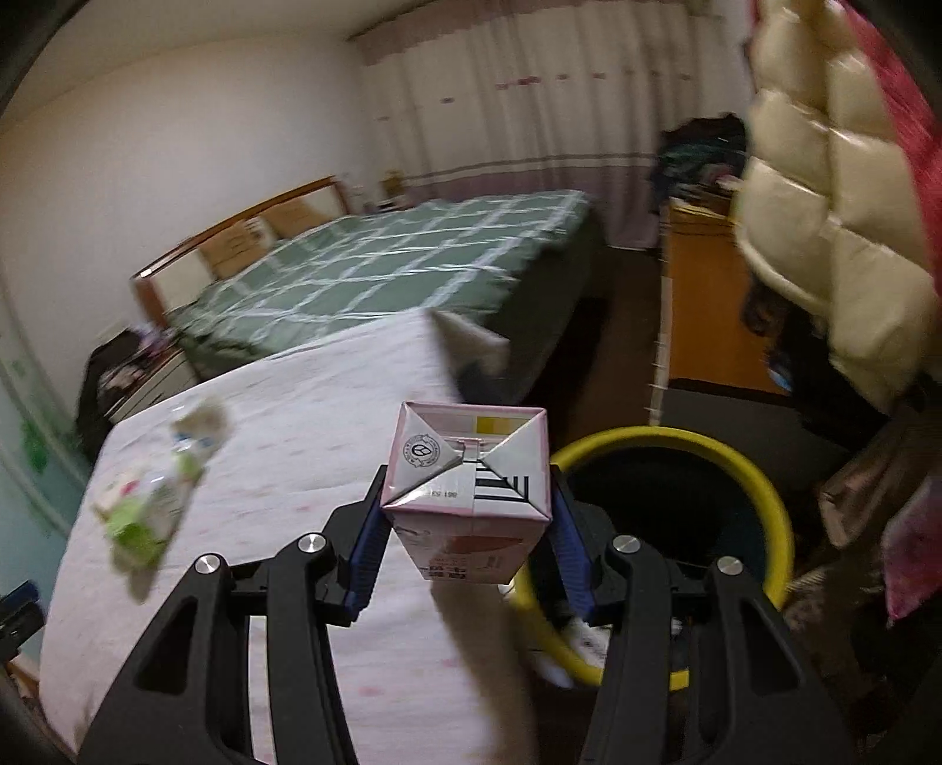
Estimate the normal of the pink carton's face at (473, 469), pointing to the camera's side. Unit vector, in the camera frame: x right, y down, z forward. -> x=0.01, y=-0.66, z=-0.75
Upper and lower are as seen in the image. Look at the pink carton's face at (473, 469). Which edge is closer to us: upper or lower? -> Lower
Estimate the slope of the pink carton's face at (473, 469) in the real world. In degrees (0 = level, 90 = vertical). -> 16°
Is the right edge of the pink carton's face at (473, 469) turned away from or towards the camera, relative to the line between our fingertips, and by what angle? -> 0°
